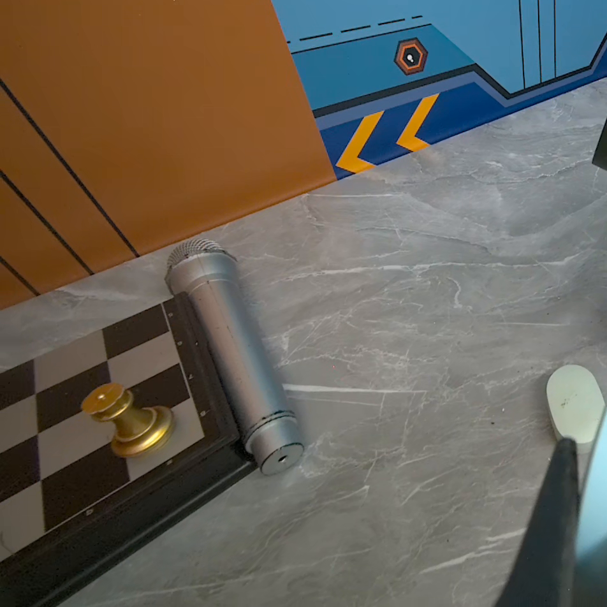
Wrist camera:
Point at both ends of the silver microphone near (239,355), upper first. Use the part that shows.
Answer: (191,239) and (286,469)
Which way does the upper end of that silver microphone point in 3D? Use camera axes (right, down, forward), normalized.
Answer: x=-0.34, y=-0.63, z=0.69
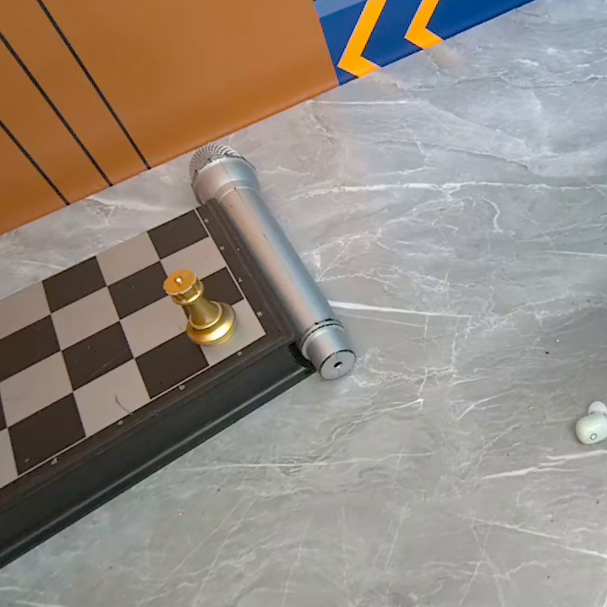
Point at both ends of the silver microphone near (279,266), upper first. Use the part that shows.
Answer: (205,145) and (346,374)
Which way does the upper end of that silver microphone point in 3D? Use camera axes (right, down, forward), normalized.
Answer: x=-0.39, y=-0.65, z=0.65
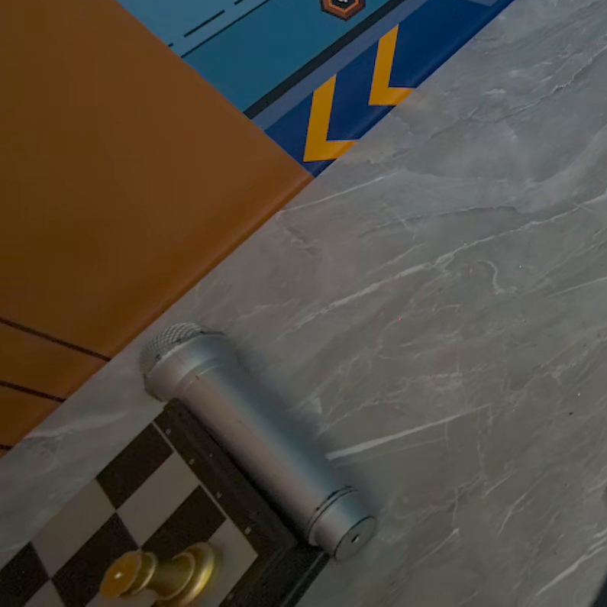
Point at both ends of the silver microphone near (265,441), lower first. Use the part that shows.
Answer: (363,545) and (161,331)
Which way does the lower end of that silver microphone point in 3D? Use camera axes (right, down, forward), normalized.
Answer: x=0.50, y=0.50, z=-0.71
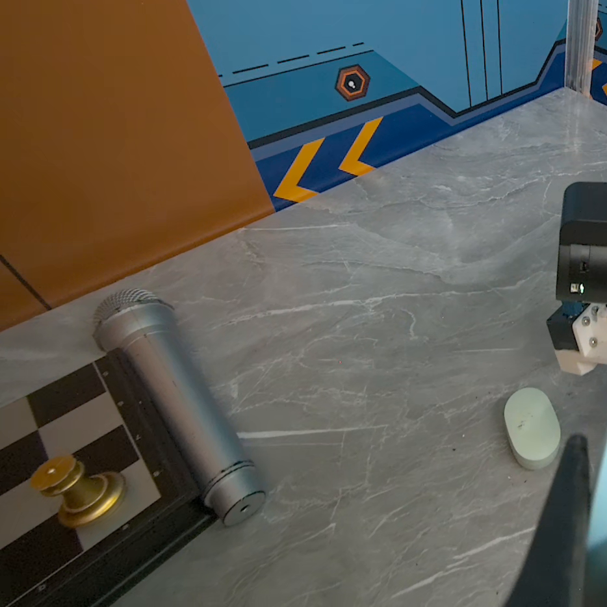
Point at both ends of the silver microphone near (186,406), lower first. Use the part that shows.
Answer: (250,518) and (120,290)
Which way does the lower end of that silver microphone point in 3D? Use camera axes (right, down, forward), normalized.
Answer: x=0.45, y=0.60, z=-0.66
